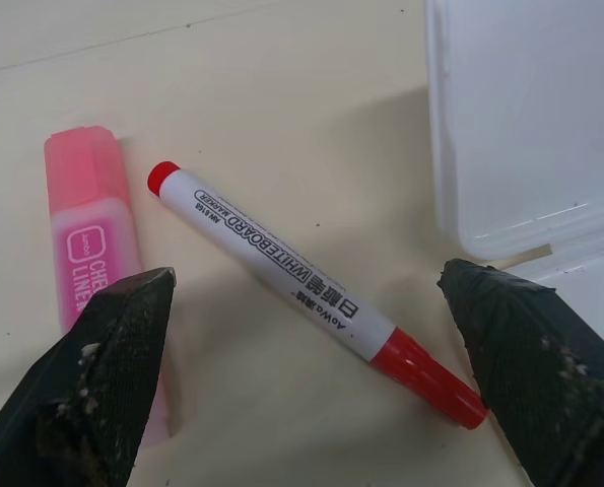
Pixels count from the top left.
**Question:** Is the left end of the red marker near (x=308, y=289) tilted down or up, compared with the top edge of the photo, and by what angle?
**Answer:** 38 degrees up

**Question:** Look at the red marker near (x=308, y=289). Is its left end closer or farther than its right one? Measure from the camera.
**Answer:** Farther

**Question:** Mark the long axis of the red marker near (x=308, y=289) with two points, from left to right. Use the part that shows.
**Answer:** (x=152, y=169) and (x=482, y=423)

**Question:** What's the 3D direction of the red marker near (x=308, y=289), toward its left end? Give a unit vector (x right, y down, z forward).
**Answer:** x=-0.78, y=-0.58, z=0.23

